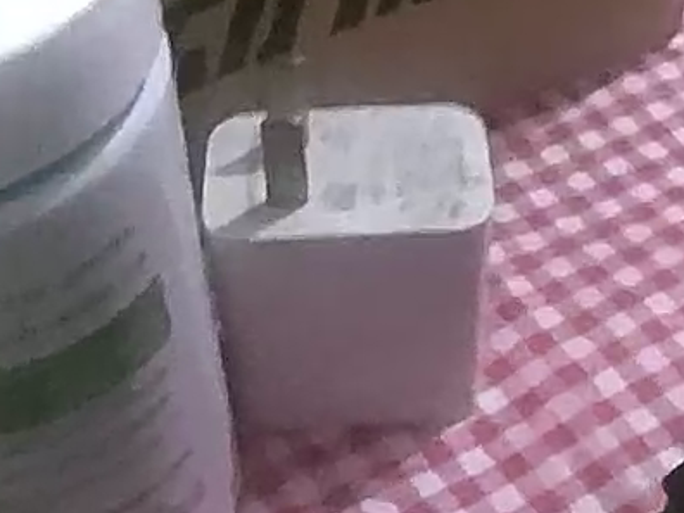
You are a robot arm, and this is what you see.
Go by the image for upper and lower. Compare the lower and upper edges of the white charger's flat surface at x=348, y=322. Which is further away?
The lower edge
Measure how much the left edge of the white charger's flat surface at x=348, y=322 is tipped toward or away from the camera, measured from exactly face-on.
5 degrees toward the camera
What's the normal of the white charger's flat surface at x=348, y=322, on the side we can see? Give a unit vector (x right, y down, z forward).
x=0.05, y=0.71, z=-0.70
